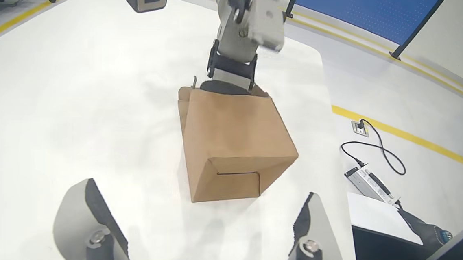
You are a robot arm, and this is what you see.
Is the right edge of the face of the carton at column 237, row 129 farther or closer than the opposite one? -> farther
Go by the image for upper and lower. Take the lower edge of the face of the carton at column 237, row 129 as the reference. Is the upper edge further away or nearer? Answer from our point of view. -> further away
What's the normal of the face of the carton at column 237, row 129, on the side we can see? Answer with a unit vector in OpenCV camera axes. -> [0.24, -0.71, -0.66]
